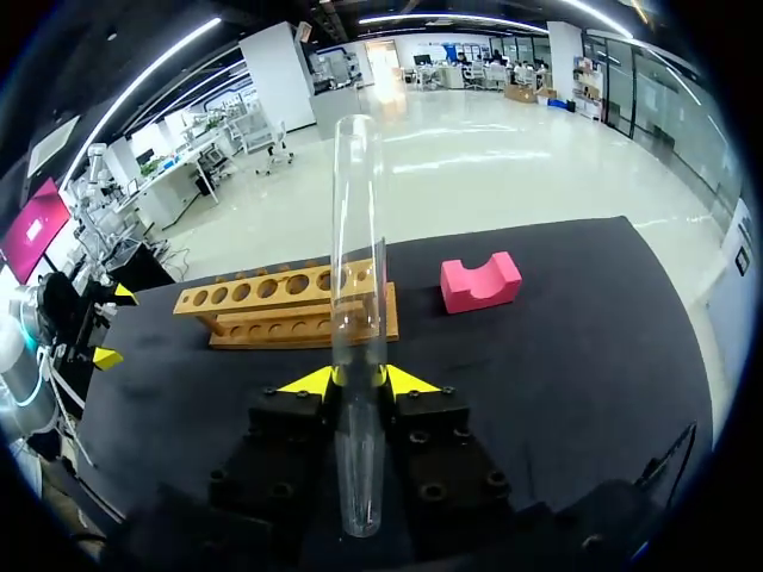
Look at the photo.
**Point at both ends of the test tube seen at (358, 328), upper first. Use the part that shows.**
(357, 114) and (362, 536)

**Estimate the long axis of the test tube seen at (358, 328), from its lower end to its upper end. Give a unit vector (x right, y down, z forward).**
x=-0.01, y=-1.00, z=0.06

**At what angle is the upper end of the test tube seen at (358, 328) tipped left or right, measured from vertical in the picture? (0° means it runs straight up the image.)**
1 degree left.

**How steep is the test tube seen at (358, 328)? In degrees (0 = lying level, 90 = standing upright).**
35 degrees.

